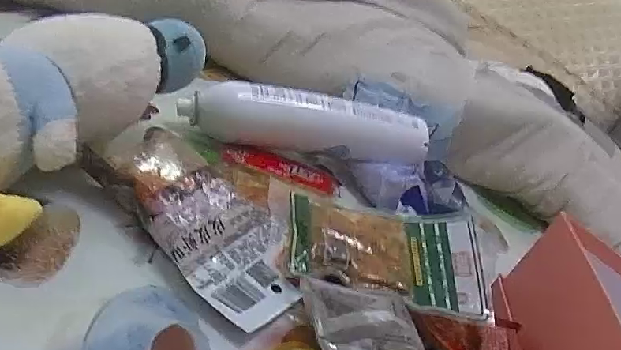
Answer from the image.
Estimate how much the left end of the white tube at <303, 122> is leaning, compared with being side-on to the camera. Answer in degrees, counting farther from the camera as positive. -18
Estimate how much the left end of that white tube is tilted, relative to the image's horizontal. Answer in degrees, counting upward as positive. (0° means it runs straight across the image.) 9
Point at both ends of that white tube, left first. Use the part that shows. <176, 107> and <428, 148>
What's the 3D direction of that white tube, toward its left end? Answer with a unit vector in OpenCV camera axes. x=-0.94, y=-0.14, z=-0.32
